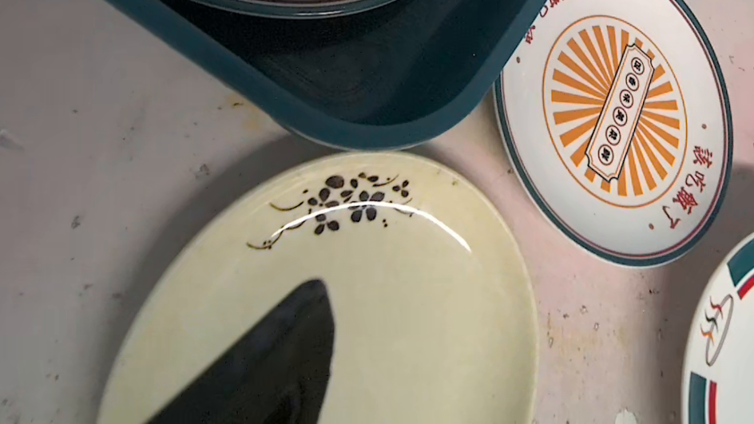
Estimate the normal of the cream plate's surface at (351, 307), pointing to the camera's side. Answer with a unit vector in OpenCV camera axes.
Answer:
x=0.32, y=-0.04, z=-0.95
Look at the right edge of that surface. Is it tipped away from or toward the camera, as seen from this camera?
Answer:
away from the camera
